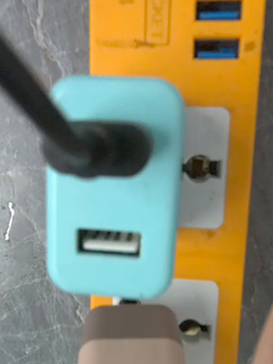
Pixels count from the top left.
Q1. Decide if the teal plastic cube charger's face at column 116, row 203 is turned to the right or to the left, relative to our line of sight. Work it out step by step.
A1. Normal (right, down, forward): x=-0.09, y=0.14, z=-0.99
Result: left

